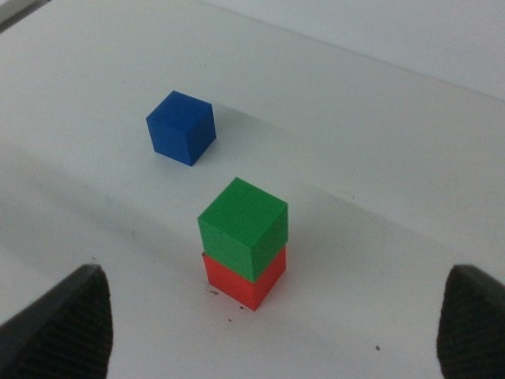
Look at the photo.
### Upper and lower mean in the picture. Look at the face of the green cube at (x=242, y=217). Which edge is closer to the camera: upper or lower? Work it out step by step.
Normal (right, down, forward): [-0.04, -0.61, -0.79]
Result: lower

